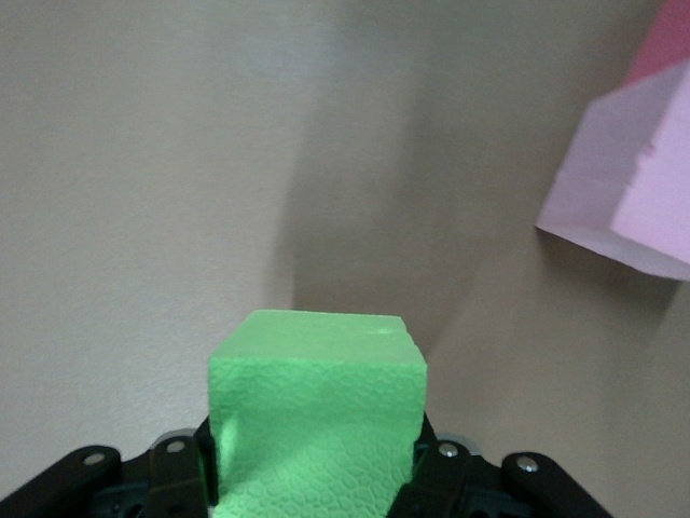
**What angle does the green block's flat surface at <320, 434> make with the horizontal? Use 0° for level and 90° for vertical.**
3°.

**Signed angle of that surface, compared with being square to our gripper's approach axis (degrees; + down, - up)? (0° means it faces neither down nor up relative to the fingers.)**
0

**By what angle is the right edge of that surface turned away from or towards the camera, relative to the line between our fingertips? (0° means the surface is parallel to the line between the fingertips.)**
0°.

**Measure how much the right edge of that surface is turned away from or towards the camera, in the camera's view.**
Towards by 4°.

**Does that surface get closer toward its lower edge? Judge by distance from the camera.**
No.

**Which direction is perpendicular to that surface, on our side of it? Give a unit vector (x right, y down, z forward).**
(-0.01, 0.08, -1.00)

